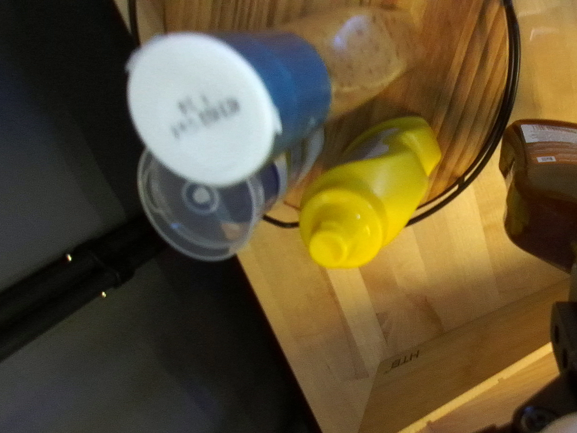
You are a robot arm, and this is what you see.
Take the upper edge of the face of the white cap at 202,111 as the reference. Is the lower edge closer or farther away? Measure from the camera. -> farther away
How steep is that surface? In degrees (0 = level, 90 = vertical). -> 2°
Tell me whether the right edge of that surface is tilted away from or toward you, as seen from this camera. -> toward me
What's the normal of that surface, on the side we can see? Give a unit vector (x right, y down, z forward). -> [-0.33, 0.35, -0.88]
